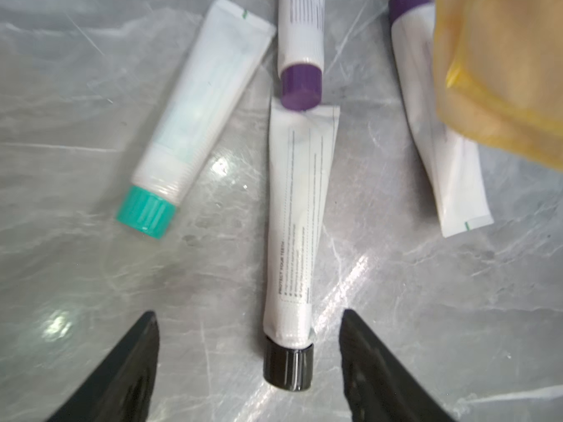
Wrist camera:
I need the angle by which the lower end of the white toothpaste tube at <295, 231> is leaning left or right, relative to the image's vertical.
Left by 3 degrees

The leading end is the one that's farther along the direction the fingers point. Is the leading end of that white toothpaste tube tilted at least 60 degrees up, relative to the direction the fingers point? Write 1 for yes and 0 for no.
0

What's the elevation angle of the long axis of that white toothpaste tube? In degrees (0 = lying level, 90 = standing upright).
2 degrees

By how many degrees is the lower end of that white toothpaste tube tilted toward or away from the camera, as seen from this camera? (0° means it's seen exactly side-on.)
Toward by 2 degrees

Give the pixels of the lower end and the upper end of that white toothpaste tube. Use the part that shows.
<286, 389> and <302, 100>

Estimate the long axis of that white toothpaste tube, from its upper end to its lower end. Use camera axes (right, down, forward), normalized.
[-0.08, 0.99, -0.10]

